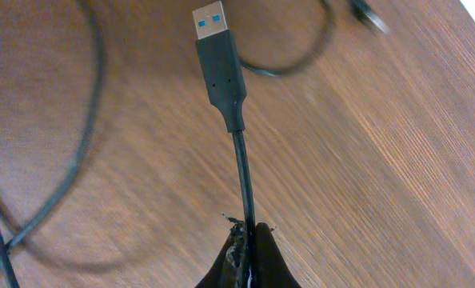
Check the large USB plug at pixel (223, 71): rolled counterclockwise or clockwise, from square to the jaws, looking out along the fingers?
Counterclockwise
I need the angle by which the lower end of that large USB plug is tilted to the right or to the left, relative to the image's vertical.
To the right by 14 deg
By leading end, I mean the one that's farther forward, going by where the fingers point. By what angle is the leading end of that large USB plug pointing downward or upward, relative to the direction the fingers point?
Upward by 64 deg
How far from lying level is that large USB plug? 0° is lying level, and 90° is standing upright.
0 deg
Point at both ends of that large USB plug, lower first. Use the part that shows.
(237, 131) and (206, 3)
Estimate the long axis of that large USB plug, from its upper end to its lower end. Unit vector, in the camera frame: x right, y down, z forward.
x=0.24, y=0.97, z=-0.02
